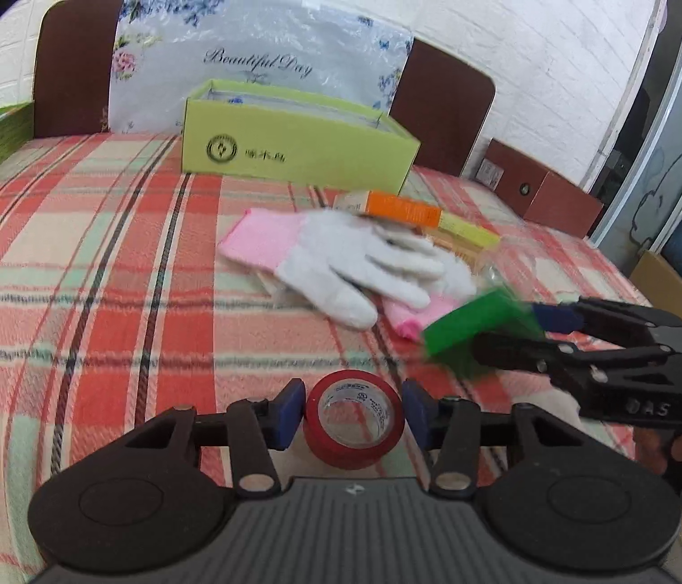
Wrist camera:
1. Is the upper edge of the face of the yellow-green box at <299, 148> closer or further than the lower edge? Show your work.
Normal (right, down, forward): x=0.19, y=0.71, z=-0.68
Result: Closer
